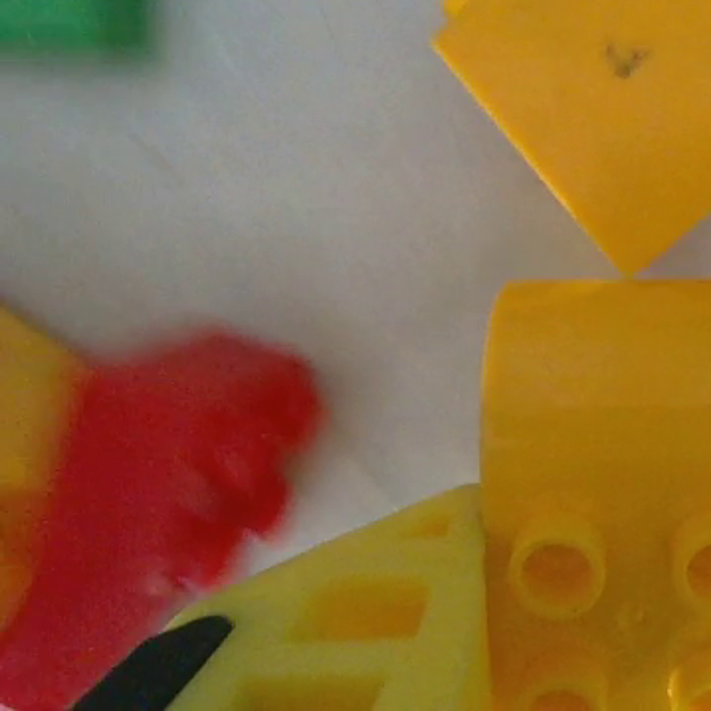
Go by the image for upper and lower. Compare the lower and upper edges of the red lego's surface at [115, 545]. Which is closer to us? Upper.
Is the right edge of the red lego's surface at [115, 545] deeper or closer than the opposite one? Closer.
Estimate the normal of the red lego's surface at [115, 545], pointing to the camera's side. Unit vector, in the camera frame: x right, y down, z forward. x=-0.34, y=0.20, z=-0.92
